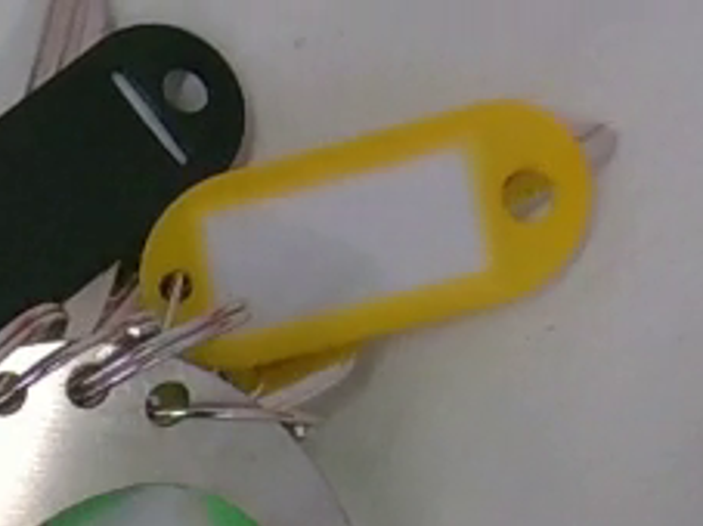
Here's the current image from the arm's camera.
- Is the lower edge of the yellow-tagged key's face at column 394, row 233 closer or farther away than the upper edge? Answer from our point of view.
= closer
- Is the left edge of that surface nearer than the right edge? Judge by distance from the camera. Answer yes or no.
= yes
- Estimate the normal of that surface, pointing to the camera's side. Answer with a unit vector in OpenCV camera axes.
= (0.28, -0.16, -0.95)
